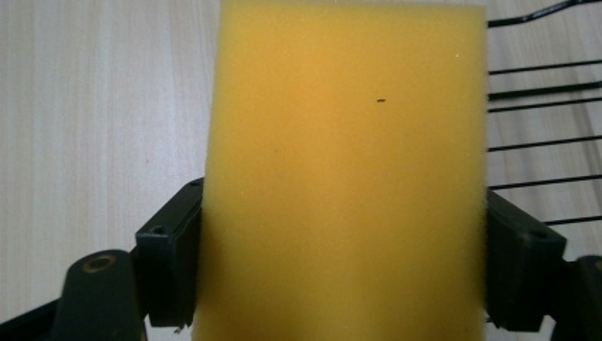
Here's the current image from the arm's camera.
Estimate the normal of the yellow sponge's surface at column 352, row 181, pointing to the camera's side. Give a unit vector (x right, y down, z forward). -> x=-0.01, y=-0.04, z=-1.00
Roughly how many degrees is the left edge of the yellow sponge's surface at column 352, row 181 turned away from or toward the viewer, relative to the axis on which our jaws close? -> 1° away
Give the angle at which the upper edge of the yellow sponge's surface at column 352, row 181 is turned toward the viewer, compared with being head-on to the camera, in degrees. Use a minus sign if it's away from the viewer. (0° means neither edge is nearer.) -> 0
